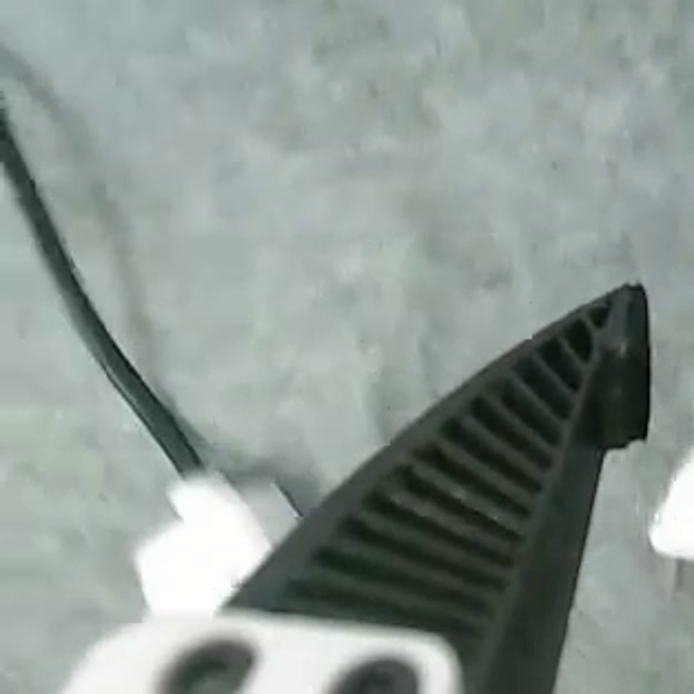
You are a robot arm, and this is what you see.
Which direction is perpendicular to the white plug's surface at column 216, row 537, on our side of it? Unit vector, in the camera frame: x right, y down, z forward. (-0.42, 0.10, -0.90)
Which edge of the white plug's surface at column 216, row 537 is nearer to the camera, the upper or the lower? Upper
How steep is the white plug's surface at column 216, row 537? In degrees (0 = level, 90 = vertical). 2 degrees
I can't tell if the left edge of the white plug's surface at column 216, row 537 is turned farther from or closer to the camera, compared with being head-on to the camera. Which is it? Farther
